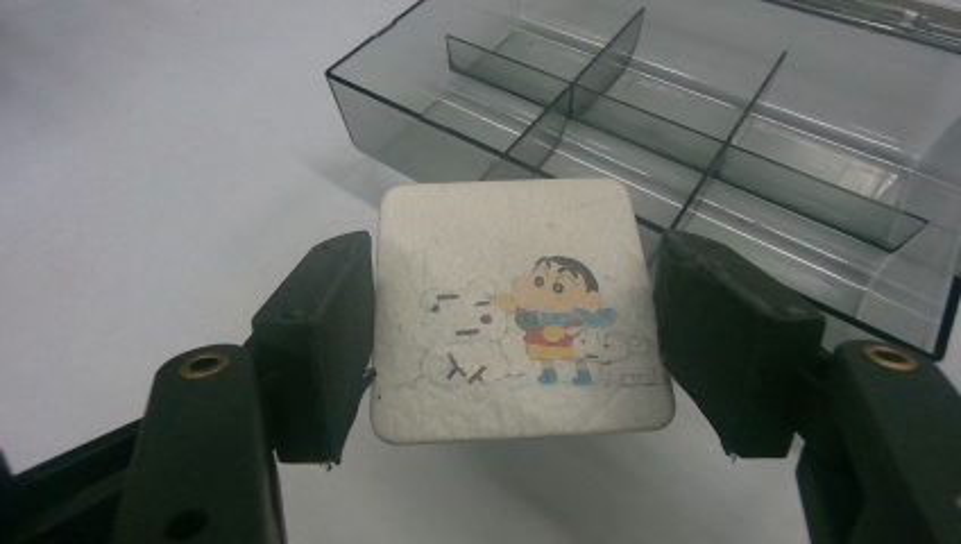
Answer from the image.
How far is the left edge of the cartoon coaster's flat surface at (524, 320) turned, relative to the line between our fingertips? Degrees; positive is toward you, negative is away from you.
0

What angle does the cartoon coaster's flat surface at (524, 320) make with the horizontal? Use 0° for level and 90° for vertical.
8 deg

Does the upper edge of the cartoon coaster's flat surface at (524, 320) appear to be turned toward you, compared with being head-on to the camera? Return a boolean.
False

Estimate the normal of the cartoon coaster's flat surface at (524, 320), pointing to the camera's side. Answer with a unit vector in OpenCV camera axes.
x=0.01, y=-0.43, z=-0.90

